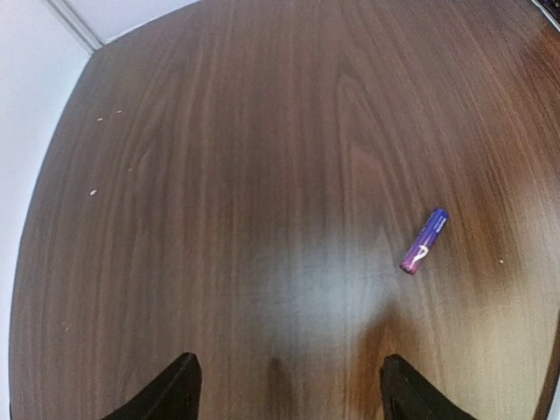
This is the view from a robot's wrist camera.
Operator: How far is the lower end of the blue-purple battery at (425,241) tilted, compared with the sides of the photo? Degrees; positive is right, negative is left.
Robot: -32
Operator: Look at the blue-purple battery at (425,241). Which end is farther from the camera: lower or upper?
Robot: Upper.
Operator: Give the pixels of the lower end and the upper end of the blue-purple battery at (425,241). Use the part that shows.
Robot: (405,271) and (443,210)
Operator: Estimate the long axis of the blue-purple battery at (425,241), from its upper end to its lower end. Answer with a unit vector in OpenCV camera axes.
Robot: [-0.63, 0.76, -0.16]
